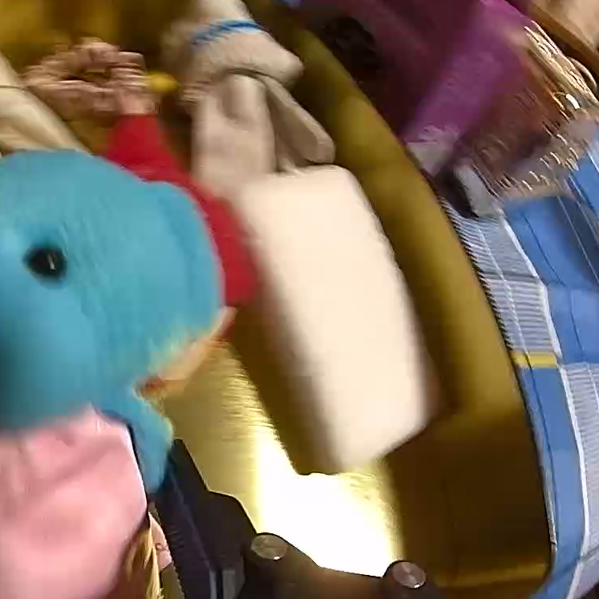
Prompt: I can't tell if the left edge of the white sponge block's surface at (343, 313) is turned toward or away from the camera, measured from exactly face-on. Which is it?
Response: Toward.

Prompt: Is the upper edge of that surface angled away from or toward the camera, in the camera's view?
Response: Away.

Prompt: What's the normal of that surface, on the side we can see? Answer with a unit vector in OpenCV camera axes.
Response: [0.50, -0.29, -0.81]

